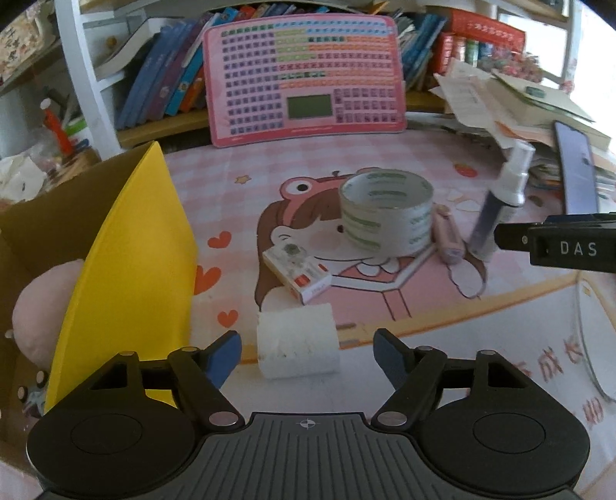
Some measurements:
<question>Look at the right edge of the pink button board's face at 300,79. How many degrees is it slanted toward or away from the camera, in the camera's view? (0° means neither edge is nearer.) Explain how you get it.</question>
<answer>Normal (right, down, forward): x=0.08, y=0.37, z=-0.93
Result: Away from the camera by 3°.</answer>
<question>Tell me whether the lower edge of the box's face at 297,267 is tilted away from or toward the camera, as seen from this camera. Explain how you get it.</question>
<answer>Normal (right, down, forward): x=-0.06, y=-0.69, z=-0.73
Result: Toward the camera.</answer>
